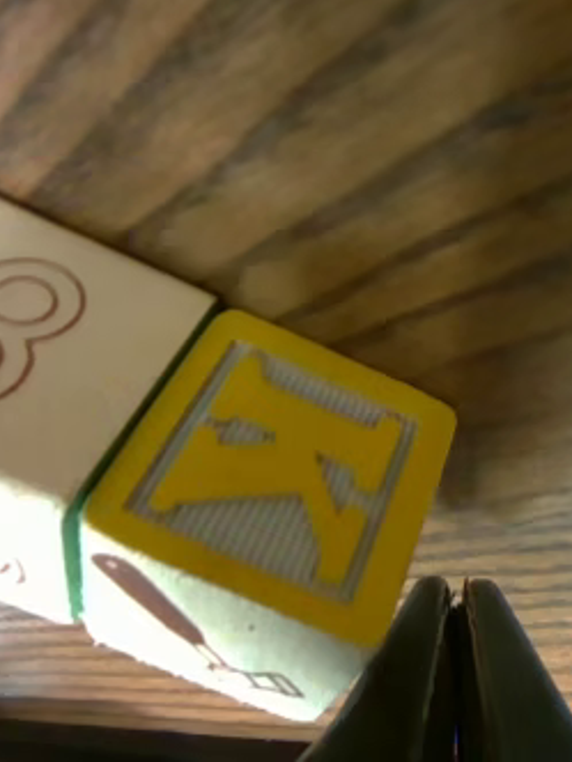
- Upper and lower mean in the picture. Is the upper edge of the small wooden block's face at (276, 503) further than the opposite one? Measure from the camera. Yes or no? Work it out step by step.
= Normal (right, down, forward): [0.09, -0.50, -0.86]
Result: yes
